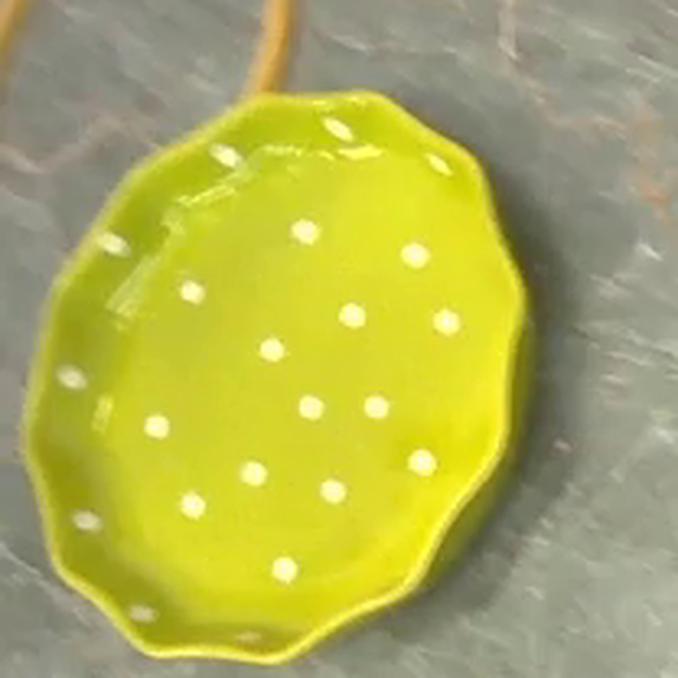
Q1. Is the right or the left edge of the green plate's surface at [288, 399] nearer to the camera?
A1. Right.

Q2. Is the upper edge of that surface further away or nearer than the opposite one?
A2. Further away.

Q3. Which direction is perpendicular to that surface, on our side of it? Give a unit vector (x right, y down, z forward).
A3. (-0.64, -0.32, -0.70)

